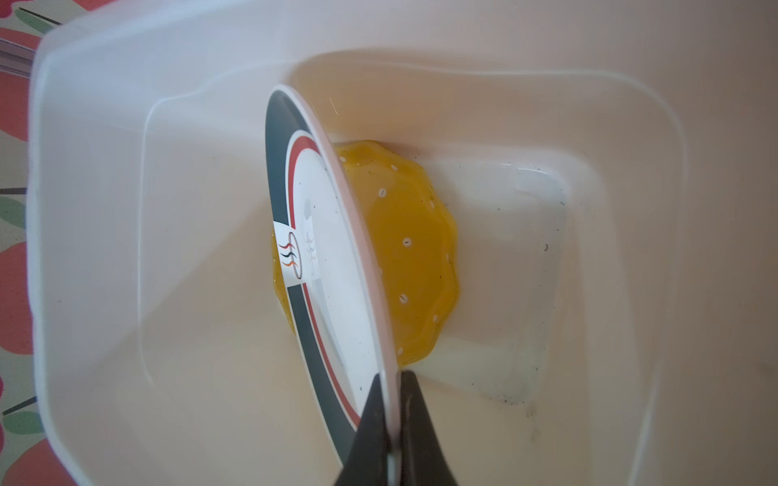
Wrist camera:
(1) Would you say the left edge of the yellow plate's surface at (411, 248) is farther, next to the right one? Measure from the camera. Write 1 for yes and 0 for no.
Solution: 1
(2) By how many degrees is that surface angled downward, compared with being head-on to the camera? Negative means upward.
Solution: 6
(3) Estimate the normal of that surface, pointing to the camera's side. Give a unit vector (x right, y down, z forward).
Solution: x=-0.35, y=0.09, z=-0.93
